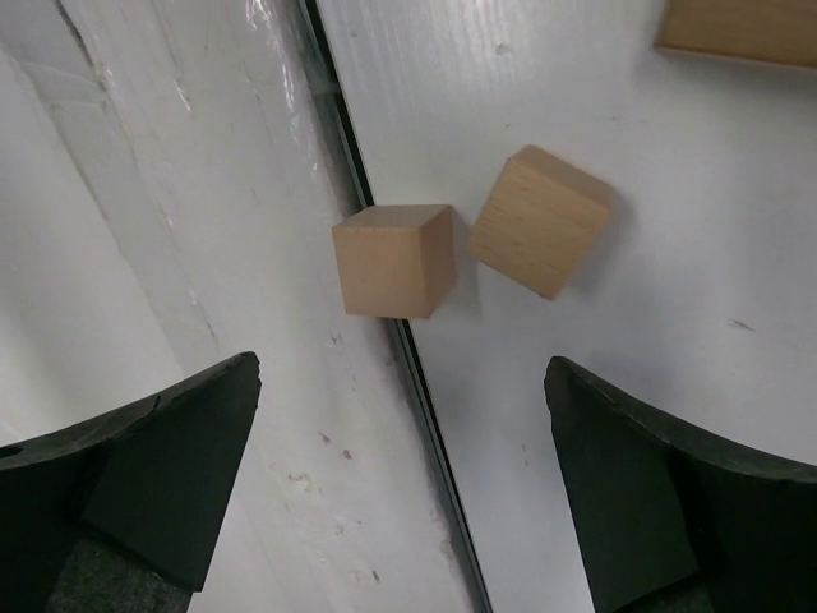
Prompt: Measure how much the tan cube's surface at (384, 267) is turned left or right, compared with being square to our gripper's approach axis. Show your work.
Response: Normal (right, down, forward): x=-0.37, y=0.38, z=-0.85
Fingers: x=0.02, y=-0.77, z=0.64
Result: 22 degrees left

